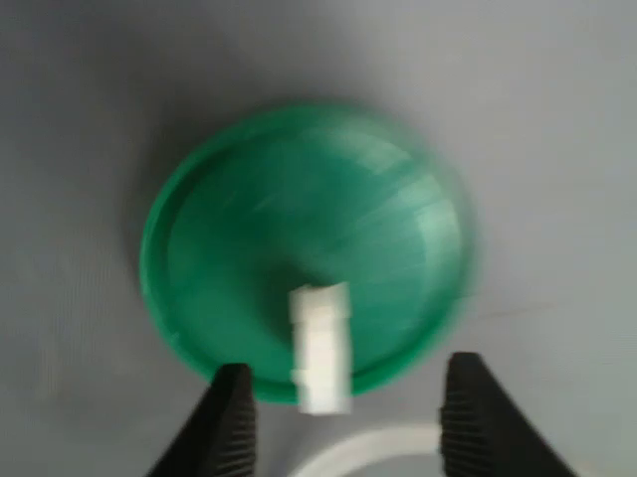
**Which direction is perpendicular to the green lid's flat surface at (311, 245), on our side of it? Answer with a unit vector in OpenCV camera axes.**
(0.01, 0.47, -0.88)

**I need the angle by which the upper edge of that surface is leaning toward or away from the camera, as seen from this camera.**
Toward by 29°.

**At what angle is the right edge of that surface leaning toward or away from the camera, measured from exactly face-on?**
0°.

